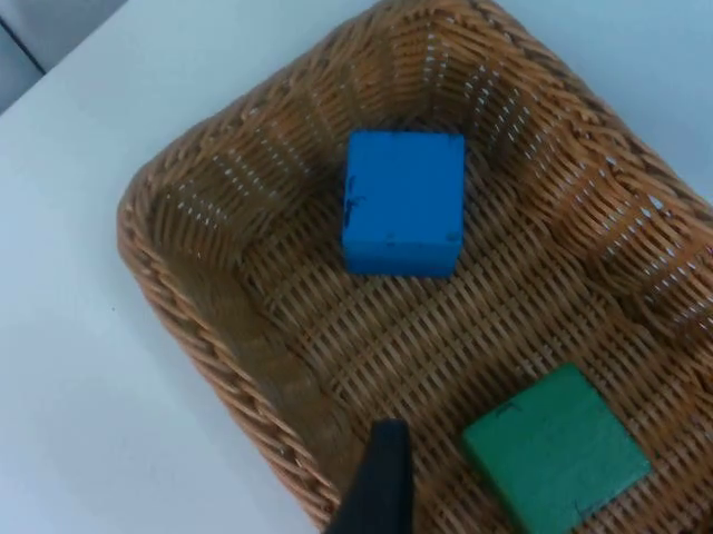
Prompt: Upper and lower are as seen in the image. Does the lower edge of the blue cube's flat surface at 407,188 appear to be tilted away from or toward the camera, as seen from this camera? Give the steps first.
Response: Normal (right, down, forward): (-0.05, -0.27, -0.96)
Result: toward

